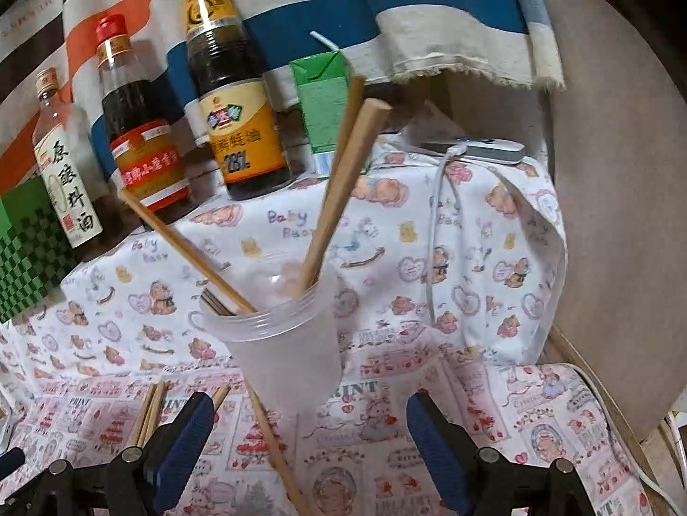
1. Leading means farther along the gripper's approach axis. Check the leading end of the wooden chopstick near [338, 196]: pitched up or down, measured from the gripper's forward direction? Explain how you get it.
Ends: lower [299, 295]; upper [378, 99]
Axis, upper to lower (right, down, forward): [-0.31, 0.57, 0.76]
Fingers: [-0.11, -0.05, 0.99]
Result: Down
